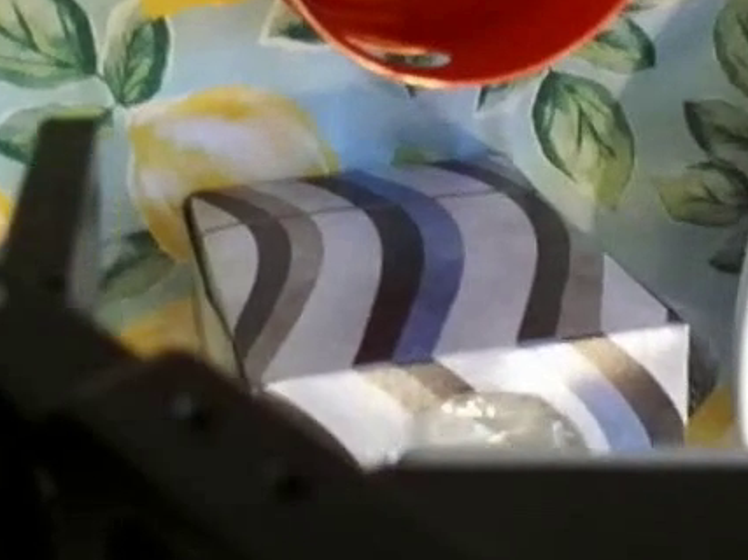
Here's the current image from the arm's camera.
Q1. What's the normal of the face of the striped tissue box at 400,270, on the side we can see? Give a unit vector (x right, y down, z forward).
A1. (-0.05, -0.90, -0.44)

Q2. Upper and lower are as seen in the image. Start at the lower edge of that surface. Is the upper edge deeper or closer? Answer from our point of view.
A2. deeper

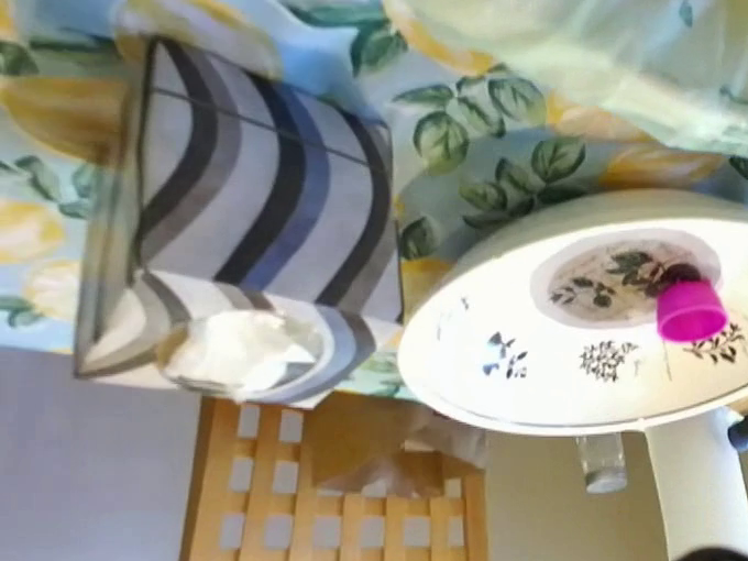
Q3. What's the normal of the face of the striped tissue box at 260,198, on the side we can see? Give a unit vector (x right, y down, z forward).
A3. (0.42, -0.51, -0.75)

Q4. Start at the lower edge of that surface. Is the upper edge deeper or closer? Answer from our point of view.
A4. deeper

